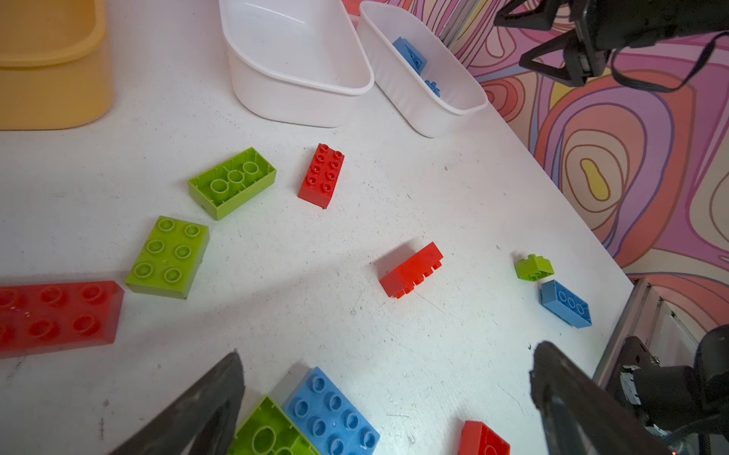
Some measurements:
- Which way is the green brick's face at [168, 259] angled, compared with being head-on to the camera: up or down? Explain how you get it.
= Normal (right, down, forward): x=0.39, y=-0.48, z=-0.79
Result: Up
